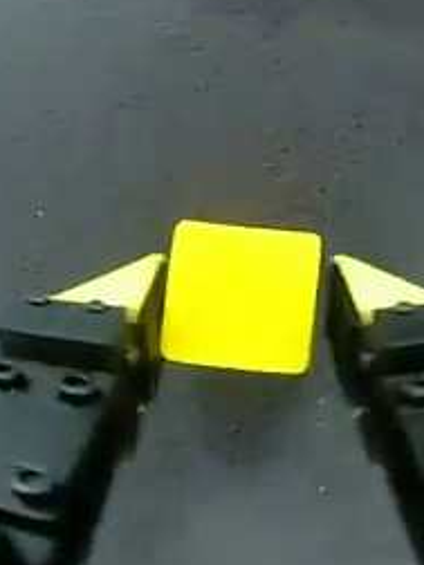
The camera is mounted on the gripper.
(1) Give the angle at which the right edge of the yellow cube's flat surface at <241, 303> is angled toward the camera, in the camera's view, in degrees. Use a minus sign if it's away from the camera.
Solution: 1
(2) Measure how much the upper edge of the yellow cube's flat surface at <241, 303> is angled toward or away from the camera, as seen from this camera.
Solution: 5° toward
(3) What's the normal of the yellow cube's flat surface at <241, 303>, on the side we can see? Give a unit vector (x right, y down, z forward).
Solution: x=-0.08, y=0.05, z=-1.00
